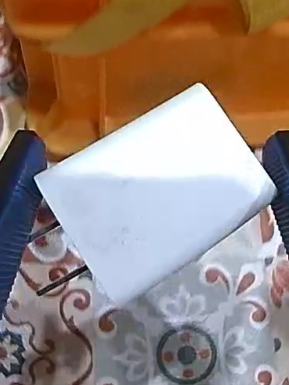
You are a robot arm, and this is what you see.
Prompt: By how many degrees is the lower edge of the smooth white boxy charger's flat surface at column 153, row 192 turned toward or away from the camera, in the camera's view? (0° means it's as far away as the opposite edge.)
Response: 10 deg toward.

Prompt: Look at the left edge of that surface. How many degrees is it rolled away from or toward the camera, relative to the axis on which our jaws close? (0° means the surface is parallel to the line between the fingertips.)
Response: 2 deg toward.

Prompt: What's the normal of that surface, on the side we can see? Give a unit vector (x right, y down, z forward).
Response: (0.03, -0.17, -0.98)

